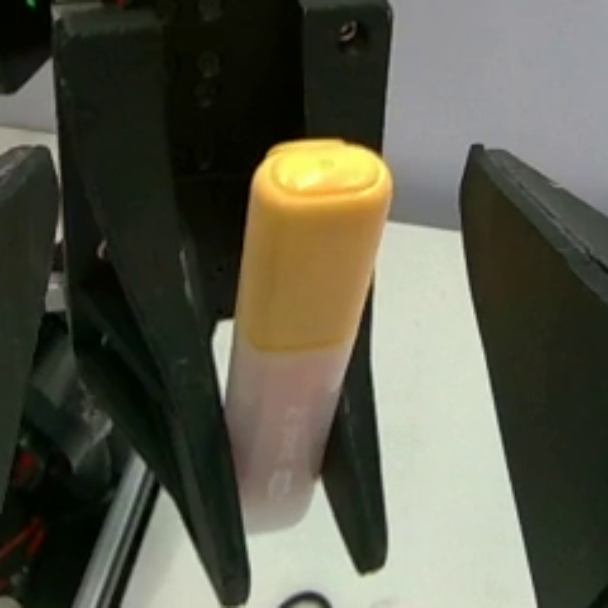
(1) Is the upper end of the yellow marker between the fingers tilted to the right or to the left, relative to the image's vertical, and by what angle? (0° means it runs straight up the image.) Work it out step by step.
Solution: Ends: upper column 327, row 138; lower column 261, row 532
Result: 9° right
